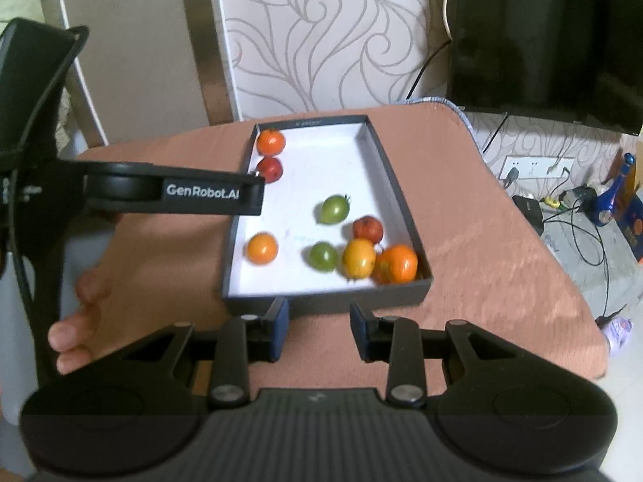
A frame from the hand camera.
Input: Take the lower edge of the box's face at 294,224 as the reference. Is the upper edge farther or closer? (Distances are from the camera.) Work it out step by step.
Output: Normal (right, down, forward): x=-0.05, y=-0.67, z=-0.74
Result: Farther.
